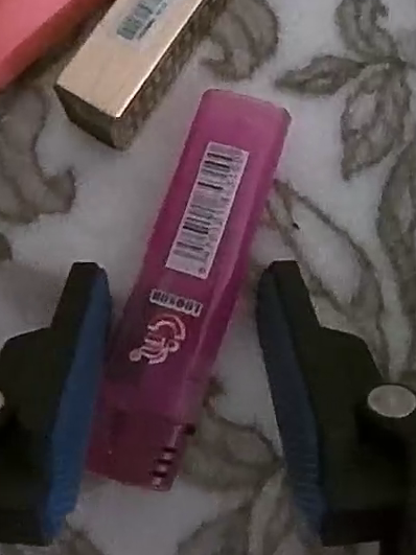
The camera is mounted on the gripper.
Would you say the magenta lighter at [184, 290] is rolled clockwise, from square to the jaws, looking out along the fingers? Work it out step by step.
Ends: upper [246, 96]; lower [119, 482]
Axis, lower to upper (right, down, forward): x=0.30, y=-0.95, z=0.11
Fingers: x=-0.05, y=-0.49, z=0.87
Result: yes

